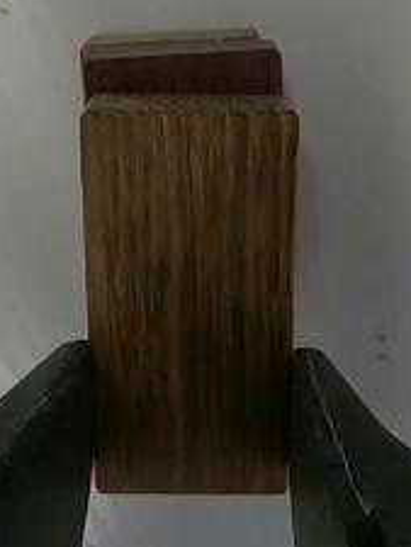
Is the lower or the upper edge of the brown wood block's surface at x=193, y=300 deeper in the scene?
lower

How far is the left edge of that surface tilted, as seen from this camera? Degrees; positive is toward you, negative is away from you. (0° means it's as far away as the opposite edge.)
-3

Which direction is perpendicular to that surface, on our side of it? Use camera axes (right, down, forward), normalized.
(-0.04, 0.31, -0.95)

